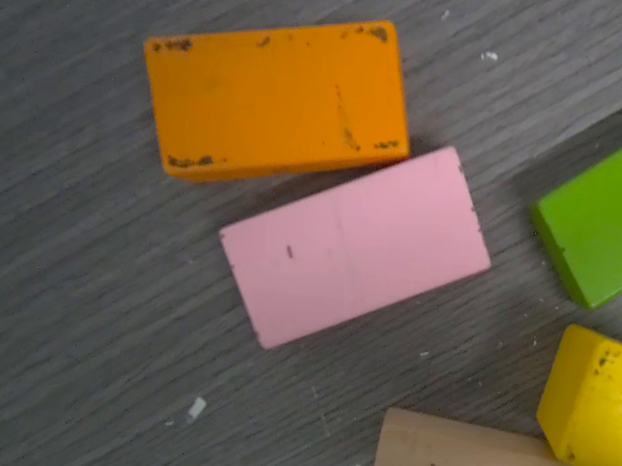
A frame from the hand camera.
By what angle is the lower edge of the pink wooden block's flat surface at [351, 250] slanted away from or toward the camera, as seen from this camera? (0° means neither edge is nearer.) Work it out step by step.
Normal (right, down, forward): [-0.27, -0.05, -0.96]
Result: toward by 1°

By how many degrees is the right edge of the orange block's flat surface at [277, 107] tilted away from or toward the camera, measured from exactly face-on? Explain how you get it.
Normal (right, down, forward): [-0.26, -0.03, -0.96]
Result: toward by 18°

